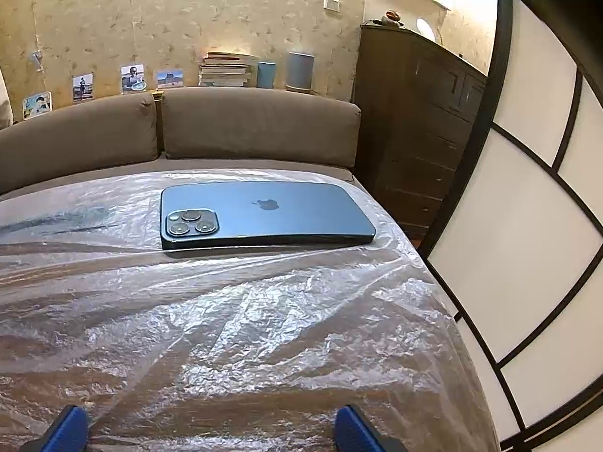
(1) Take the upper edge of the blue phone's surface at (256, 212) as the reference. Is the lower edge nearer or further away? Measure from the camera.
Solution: nearer
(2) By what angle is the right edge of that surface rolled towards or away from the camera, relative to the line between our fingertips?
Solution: 0°
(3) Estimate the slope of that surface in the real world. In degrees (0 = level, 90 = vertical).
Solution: 1°
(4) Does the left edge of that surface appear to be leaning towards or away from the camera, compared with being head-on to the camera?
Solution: towards
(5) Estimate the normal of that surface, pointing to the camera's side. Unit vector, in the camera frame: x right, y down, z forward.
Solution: x=0.21, y=-0.80, z=-0.56
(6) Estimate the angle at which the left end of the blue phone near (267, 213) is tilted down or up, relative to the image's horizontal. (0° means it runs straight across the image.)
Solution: up by 1°
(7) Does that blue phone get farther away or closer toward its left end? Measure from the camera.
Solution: closer
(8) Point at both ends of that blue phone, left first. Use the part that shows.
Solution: (158, 216) and (376, 220)
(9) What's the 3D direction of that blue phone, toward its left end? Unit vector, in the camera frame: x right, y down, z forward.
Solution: x=-0.94, y=-0.02, z=-0.33
